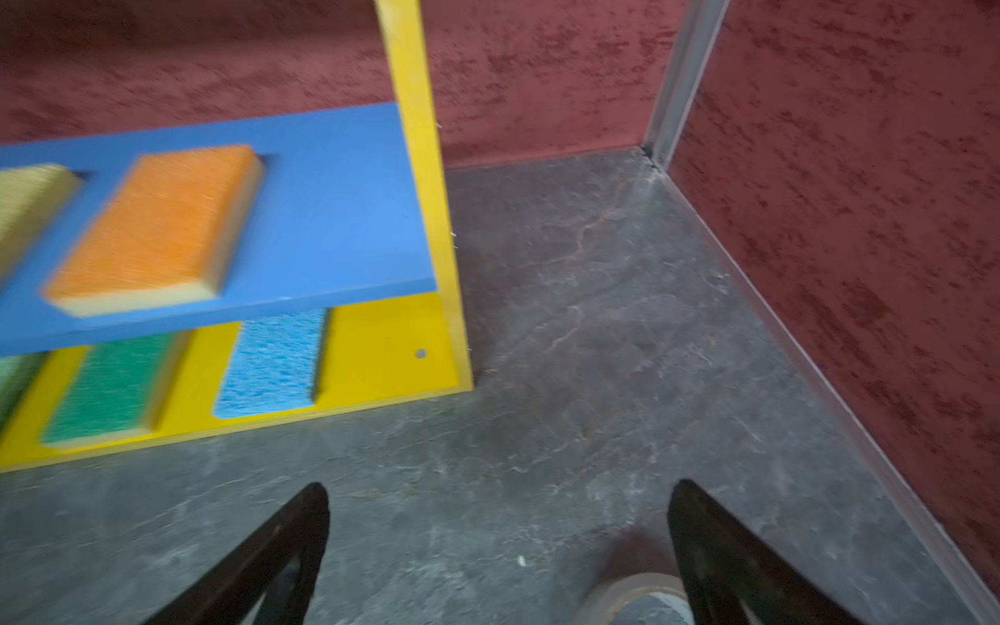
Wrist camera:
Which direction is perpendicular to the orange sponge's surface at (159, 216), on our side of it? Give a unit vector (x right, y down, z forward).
(-0.03, -0.57, -0.82)
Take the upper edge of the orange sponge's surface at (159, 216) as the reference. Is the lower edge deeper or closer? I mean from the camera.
closer
